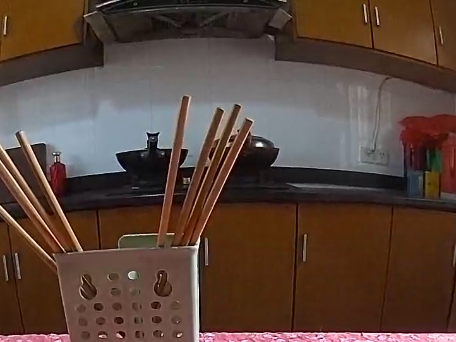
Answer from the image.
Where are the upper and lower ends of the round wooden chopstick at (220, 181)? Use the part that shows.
(250, 119) and (191, 245)

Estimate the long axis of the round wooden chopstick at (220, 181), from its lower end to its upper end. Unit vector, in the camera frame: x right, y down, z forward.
[0.40, -0.88, -0.25]

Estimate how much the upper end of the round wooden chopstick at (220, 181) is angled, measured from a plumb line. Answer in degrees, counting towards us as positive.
18

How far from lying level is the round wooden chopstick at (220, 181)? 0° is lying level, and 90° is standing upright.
61°

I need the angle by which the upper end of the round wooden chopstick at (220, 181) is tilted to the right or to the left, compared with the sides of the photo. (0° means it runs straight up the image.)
Right by 25°

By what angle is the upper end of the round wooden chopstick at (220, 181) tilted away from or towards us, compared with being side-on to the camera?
Towards by 17°

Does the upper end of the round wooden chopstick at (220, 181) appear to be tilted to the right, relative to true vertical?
Yep

